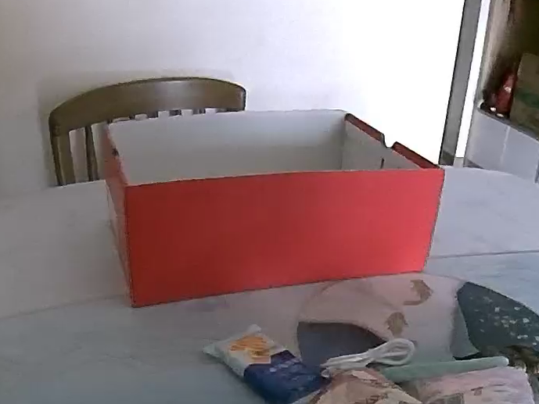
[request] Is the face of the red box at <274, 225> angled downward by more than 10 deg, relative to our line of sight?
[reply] Yes.
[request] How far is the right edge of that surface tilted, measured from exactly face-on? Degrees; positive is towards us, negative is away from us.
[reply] -21
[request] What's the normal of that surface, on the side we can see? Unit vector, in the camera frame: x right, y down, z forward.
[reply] (0.32, 0.39, -0.86)
